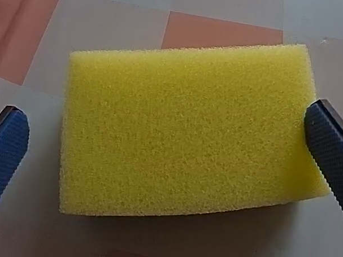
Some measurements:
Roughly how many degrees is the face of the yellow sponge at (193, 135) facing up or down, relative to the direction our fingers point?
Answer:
up by 46°
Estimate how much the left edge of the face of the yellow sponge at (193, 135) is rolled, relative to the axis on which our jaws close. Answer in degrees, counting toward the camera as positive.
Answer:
0
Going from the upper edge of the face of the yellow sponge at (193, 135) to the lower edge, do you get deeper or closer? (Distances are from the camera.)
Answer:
closer
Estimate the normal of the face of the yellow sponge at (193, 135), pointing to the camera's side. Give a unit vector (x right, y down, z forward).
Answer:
[0.03, -0.18, -0.98]
